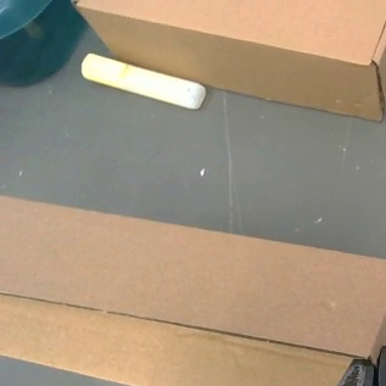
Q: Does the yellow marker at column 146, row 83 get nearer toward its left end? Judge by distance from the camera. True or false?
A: False
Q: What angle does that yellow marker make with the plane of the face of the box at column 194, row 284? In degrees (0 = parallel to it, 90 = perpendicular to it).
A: 5 deg
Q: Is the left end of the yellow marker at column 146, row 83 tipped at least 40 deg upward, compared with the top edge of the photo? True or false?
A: False
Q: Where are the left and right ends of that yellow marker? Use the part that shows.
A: column 81, row 65 and column 204, row 99
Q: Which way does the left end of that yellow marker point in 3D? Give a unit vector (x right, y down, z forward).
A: [-0.83, -0.23, 0.51]
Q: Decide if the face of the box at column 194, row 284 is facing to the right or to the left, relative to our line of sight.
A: To the left
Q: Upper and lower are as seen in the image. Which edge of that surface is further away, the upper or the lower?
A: The upper edge
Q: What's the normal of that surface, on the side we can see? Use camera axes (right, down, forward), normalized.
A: [-0.31, -0.68, -0.66]
